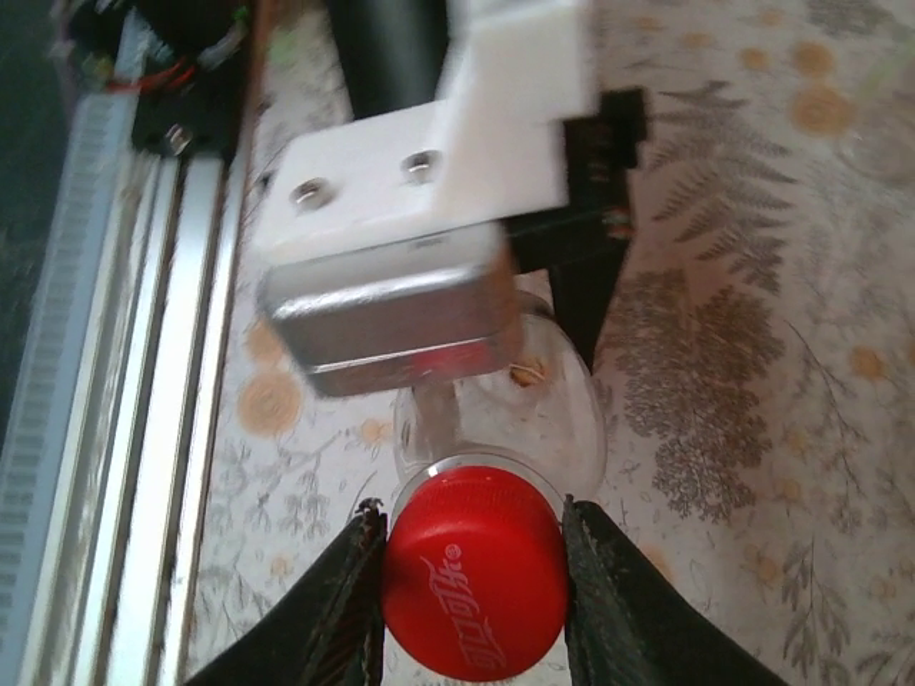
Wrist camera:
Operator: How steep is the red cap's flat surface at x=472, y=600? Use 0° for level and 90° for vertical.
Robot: 27°
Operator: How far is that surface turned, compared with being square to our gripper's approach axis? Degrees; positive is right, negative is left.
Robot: -5
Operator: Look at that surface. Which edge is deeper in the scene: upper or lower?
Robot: lower
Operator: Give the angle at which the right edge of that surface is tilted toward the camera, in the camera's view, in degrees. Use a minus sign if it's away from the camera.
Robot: 5
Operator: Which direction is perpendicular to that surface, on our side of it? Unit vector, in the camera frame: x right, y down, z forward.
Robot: [-0.09, 0.23, -0.97]
